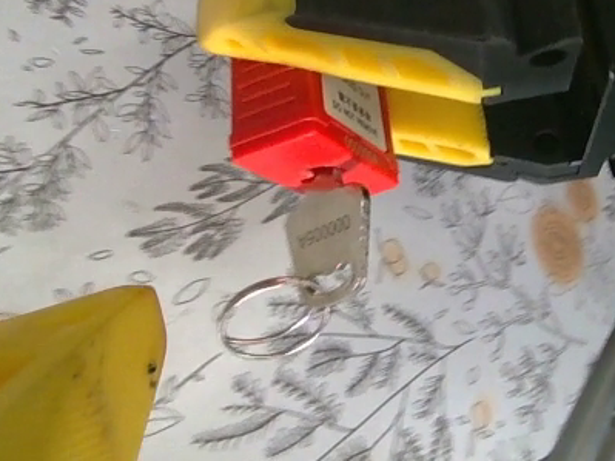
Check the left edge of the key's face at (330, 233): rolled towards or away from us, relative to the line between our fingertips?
Away from us.
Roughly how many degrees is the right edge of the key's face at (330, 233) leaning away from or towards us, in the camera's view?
47 degrees towards us.
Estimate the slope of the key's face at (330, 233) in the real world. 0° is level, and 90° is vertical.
81 degrees.
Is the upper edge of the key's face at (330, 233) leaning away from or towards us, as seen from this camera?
Away from us.
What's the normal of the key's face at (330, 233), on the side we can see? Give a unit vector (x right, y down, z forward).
(-0.75, -0.10, -0.65)
